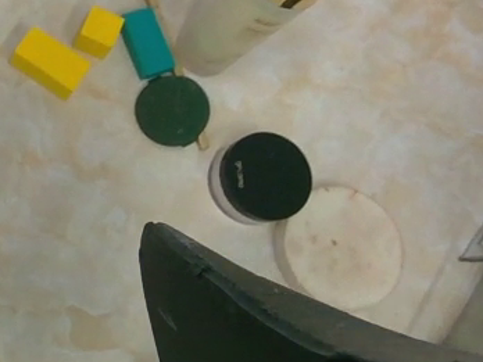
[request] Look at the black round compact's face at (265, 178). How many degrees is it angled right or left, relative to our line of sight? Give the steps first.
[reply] Normal (right, down, forward): [0.45, -0.16, -0.88]
Result: 29 deg right
